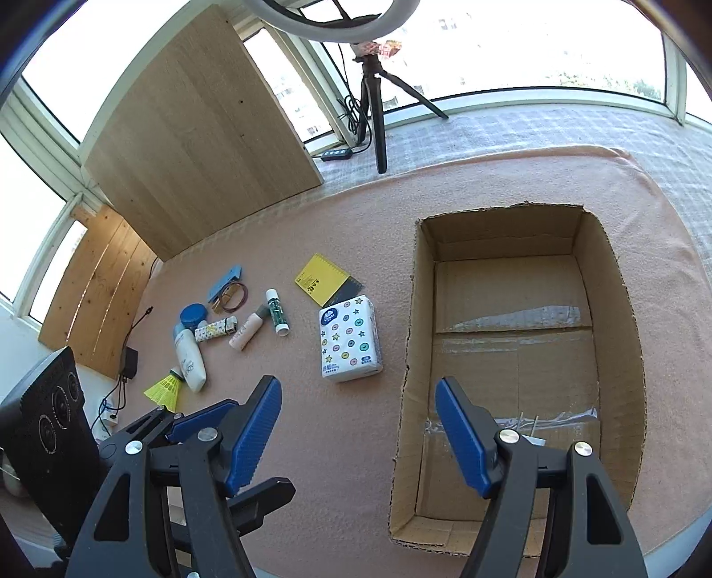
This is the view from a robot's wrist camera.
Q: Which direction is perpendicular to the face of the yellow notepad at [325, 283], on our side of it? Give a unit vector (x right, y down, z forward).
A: [-0.41, -0.49, -0.77]
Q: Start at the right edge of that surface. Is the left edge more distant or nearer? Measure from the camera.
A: more distant
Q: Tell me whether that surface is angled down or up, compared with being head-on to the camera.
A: up
